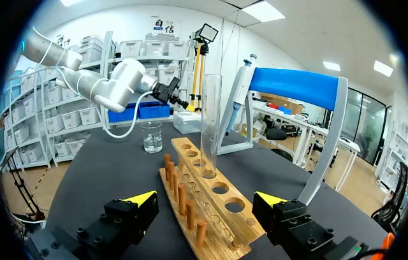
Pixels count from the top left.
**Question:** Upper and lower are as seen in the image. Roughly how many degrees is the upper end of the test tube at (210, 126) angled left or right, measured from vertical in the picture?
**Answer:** 0 degrees

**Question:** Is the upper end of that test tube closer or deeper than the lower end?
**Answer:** Closer

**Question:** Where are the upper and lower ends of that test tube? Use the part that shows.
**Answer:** (210, 74) and (209, 178)

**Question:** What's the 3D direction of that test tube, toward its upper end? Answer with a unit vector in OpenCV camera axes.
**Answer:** [-0.01, -0.96, -0.29]

